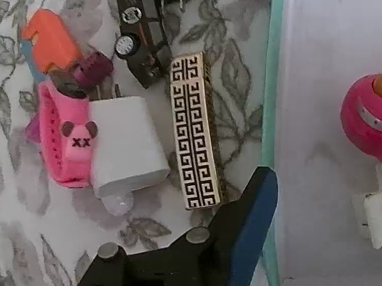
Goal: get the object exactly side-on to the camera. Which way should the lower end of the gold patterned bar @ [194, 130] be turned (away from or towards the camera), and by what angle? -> turn it away from the camera by 12 deg
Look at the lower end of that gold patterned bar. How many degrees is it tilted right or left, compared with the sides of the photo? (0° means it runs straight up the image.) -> right by 7 deg
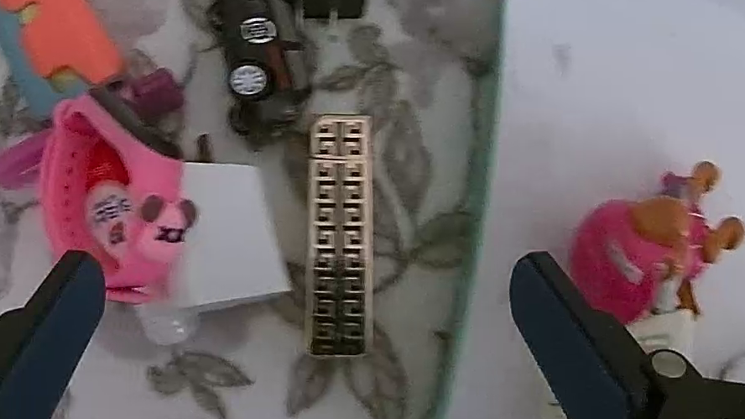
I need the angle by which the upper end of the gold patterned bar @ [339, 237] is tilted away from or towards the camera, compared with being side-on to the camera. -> away by 6 deg
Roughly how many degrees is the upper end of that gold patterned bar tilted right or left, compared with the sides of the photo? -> left by 1 deg
